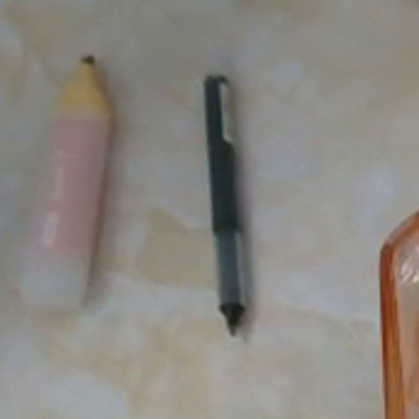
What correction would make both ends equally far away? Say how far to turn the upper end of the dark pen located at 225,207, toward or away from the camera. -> Turn it toward the camera by 31°.
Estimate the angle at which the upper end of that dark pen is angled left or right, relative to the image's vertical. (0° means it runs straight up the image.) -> Left by 4°.
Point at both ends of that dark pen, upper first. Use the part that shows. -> 216,76 and 234,332
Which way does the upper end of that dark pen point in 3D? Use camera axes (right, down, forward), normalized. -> x=-0.03, y=-0.86, z=0.52
